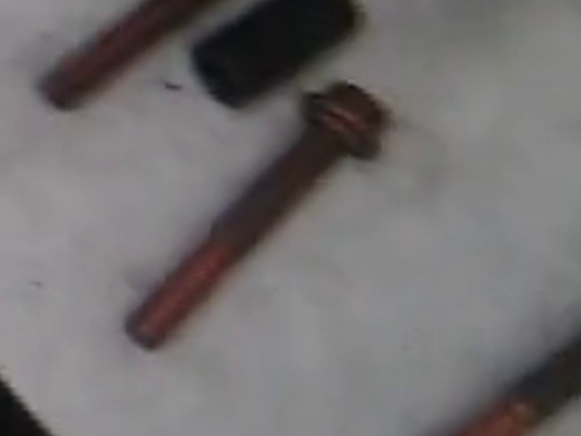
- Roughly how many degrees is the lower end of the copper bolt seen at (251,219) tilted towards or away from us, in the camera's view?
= towards us by 17°
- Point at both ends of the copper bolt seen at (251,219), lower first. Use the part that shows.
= (136,341) and (369,94)
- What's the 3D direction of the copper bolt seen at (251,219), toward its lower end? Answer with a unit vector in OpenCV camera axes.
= (-0.63, 0.71, -0.30)
